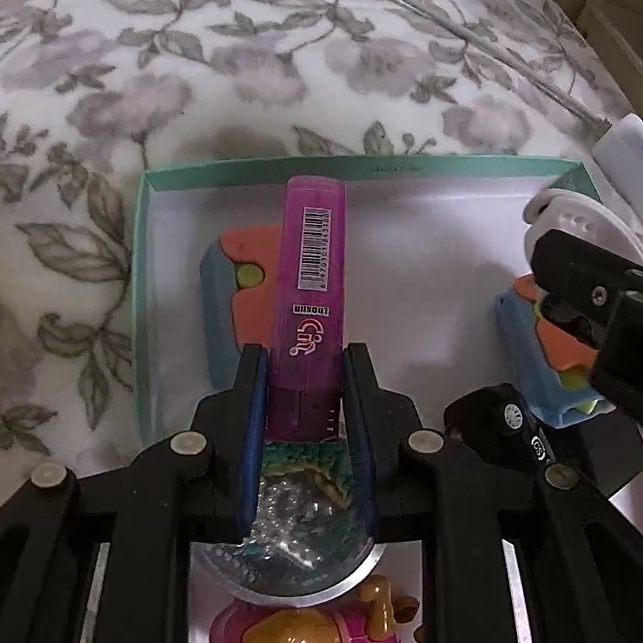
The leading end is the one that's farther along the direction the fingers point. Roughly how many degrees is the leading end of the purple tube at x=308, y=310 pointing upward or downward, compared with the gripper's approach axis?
up by 52 degrees
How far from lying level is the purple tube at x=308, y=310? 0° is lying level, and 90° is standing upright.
5 degrees
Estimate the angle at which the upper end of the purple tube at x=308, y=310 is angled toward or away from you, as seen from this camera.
away by 16 degrees
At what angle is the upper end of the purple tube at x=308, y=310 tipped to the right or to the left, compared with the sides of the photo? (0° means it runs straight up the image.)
right by 2 degrees
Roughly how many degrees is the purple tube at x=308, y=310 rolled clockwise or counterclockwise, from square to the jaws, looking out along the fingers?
CW by 3 degrees
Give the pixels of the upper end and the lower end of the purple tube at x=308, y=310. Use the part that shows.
x=314, y=176 and x=302, y=442
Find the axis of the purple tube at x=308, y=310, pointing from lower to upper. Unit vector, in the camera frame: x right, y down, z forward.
x=0.03, y=-0.97, z=0.22
